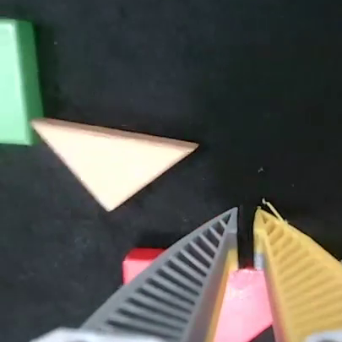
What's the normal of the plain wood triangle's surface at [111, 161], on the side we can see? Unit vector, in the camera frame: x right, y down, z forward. x=-0.27, y=0.31, z=-0.91
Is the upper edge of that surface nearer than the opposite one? yes
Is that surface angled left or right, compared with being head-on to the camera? left
